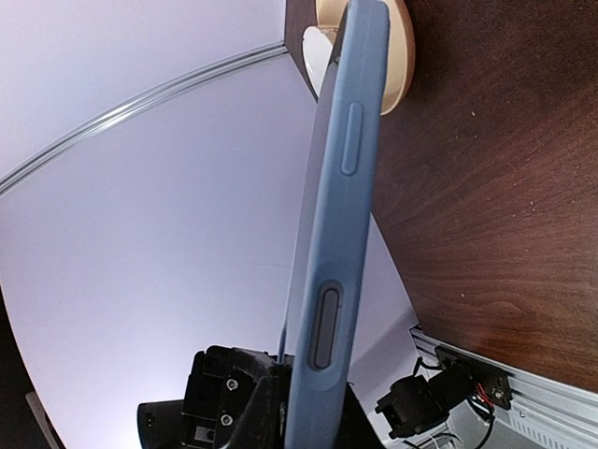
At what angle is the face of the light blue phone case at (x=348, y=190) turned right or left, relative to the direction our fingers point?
Left by 1 degree.

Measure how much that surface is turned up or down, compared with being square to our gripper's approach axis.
Up by 33 degrees.

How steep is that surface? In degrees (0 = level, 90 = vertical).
84 degrees.

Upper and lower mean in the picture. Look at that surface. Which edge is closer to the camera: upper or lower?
The lower edge.

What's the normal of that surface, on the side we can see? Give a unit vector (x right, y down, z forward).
[-0.05, -0.16, -0.99]

